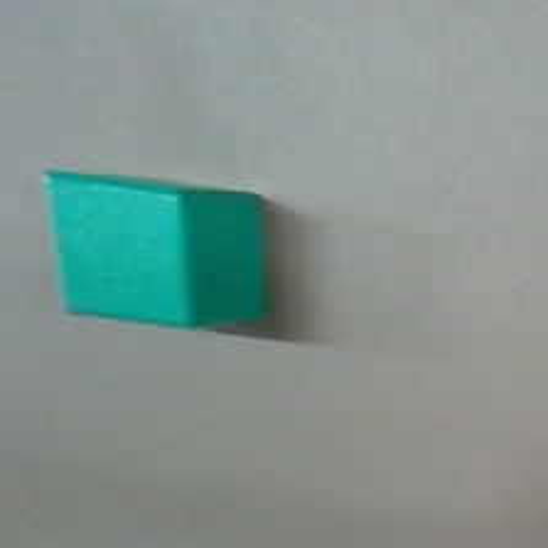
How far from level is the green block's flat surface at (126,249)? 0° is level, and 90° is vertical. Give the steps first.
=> Normal (right, down, forward): [-0.48, 0.08, -0.87]
Up: [-0.49, 0.07, -0.87]
Result: 1°
